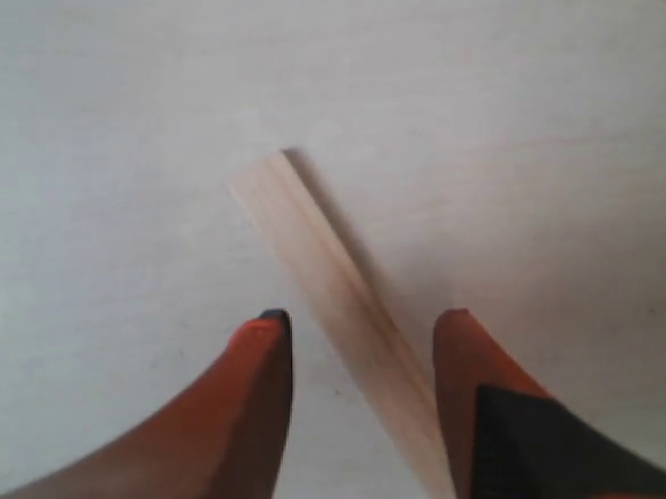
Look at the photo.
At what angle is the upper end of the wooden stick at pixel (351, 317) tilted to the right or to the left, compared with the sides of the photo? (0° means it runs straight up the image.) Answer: left by 31 degrees
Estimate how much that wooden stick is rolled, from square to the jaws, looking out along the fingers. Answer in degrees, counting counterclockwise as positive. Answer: 33
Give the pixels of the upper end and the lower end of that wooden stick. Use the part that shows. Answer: (259, 162) and (455, 494)
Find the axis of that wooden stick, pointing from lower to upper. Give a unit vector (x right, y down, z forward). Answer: (-0.51, -0.86, -0.02)
